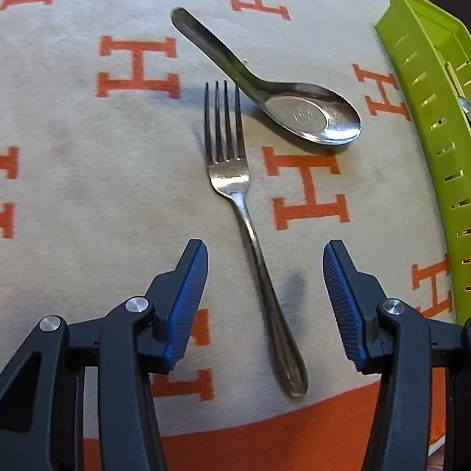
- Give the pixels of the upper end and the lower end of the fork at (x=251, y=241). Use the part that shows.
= (x=206, y=82) and (x=301, y=396)
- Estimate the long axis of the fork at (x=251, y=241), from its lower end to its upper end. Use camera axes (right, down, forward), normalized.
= x=-0.27, y=-0.96, z=0.07
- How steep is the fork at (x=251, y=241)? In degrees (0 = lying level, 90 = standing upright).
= 1°
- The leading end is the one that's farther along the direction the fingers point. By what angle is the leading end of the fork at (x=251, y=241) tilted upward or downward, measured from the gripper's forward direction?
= upward by 60°
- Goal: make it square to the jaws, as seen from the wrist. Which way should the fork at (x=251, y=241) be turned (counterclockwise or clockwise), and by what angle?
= turn it clockwise by 19°
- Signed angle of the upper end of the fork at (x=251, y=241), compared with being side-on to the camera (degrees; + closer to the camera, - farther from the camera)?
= -3
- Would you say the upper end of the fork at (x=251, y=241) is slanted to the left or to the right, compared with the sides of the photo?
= to the left
